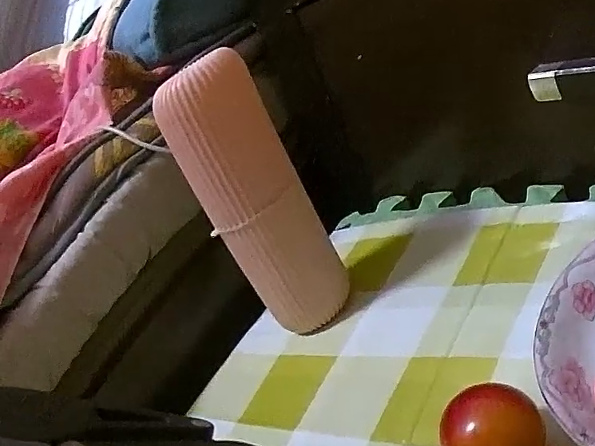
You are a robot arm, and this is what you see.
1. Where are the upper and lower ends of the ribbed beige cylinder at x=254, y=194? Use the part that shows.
x=188, y=65 and x=330, y=320
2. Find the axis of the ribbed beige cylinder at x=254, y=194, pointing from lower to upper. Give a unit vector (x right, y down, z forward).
[-0.48, -0.79, -0.37]
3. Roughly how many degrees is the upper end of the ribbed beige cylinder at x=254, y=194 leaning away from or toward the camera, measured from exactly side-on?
18° toward the camera
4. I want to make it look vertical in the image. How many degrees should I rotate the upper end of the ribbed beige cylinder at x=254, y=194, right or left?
Turn it 29° right
